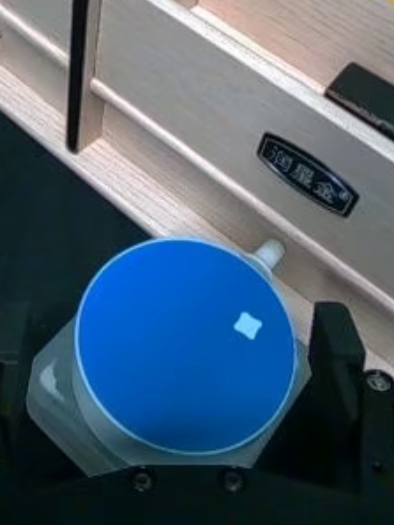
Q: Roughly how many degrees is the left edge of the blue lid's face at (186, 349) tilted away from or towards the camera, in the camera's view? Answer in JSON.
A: {"direction": "towards", "degrees": 8}
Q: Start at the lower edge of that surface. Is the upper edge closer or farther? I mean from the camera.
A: farther
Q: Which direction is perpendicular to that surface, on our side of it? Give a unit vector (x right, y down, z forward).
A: [0.13, -0.49, -0.86]
